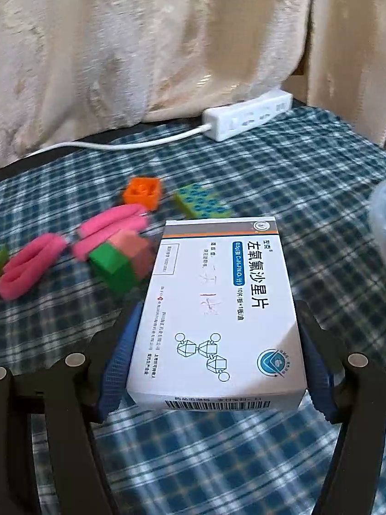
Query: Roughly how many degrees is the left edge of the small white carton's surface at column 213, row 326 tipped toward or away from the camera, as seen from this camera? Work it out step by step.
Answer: Normal (right, down, forward): x=-0.10, y=-0.72, z=-0.68
Result: 4° away.
